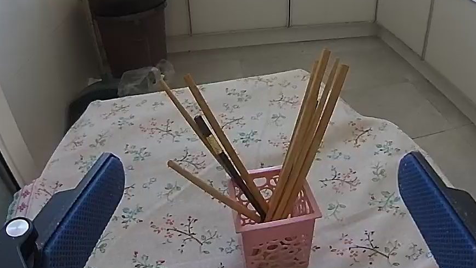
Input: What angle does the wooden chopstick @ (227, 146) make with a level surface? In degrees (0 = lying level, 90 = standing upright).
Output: 50 degrees
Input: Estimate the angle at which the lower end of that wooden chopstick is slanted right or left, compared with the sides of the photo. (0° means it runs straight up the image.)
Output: 31 degrees right
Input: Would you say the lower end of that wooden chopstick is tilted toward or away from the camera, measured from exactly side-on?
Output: away
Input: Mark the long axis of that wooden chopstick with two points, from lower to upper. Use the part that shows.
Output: (270, 215) and (186, 74)
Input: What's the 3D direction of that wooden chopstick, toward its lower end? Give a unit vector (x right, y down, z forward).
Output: x=0.50, y=0.86, z=0.13
